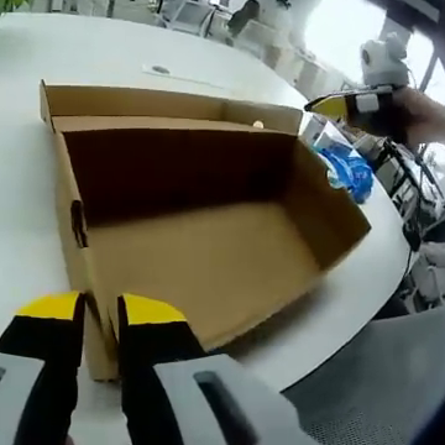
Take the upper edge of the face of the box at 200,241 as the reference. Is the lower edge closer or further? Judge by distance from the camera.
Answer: closer
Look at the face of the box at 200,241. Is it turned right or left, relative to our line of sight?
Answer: right
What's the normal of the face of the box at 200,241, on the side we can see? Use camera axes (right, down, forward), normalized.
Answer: (0.47, -0.56, -0.68)
